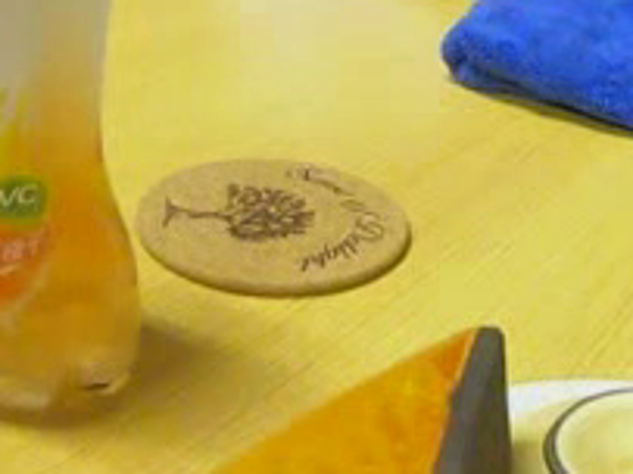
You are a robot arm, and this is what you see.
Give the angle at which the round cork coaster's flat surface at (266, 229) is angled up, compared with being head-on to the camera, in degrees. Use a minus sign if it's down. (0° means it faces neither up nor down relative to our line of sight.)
61
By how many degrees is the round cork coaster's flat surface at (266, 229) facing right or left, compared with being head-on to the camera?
right by 2 deg
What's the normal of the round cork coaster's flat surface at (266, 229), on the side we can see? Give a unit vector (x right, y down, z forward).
(0.03, -0.87, -0.49)
